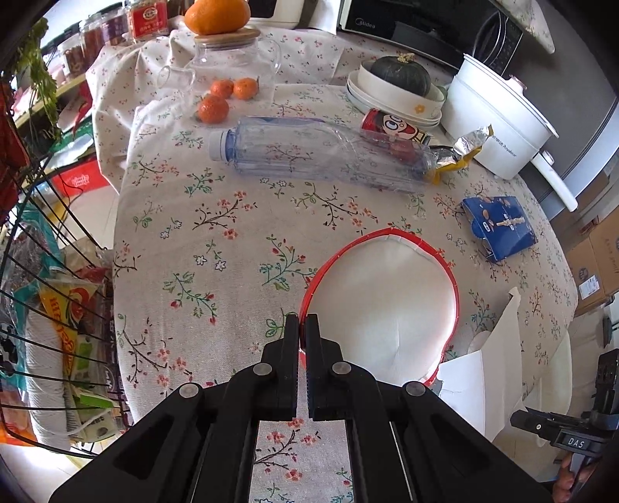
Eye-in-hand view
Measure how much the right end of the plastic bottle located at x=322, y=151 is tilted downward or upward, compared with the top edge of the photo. 7° down
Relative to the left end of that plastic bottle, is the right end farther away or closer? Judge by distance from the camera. farther away
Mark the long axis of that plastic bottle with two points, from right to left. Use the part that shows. x=434, y=174 and x=208, y=146
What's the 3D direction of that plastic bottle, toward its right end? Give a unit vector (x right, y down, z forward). x=0.98, y=0.03, z=0.21
